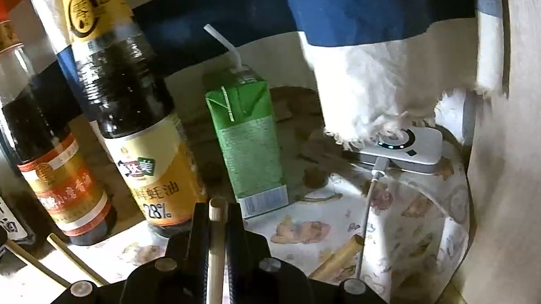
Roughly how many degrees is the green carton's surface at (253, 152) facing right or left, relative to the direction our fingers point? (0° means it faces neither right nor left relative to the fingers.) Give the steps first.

Normal (right, down, forward): (0.24, 0.47, -0.85)
Fingers: (-0.19, -0.30, 0.94)
Result: 4 degrees right

